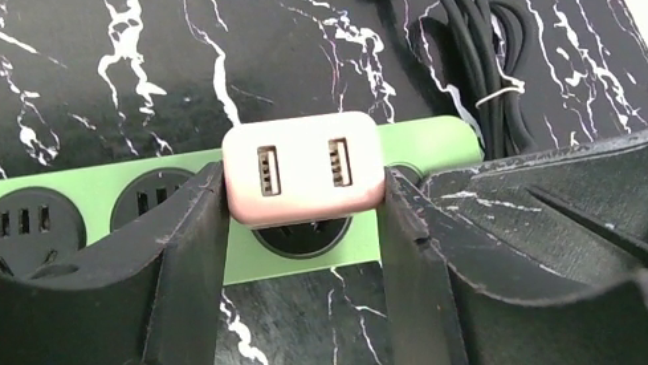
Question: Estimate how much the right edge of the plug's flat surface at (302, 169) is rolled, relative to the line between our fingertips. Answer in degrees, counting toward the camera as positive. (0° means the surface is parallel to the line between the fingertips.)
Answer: 3

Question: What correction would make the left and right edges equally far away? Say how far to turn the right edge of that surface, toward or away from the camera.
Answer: turn it away from the camera by 4 deg

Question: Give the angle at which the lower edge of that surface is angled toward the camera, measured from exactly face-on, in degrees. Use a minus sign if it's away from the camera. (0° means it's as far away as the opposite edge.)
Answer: 2

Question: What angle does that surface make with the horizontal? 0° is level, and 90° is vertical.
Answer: 26 deg

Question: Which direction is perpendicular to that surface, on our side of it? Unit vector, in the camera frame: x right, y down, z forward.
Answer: [-0.02, -0.01, -1.00]

